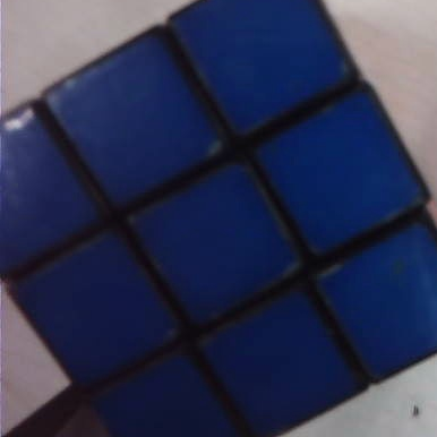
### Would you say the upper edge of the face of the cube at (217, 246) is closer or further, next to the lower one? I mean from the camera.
closer

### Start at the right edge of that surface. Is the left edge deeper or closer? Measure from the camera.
deeper

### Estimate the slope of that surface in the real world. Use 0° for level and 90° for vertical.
2 degrees

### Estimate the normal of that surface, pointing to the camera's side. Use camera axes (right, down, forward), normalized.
(-0.22, 0.25, -0.94)

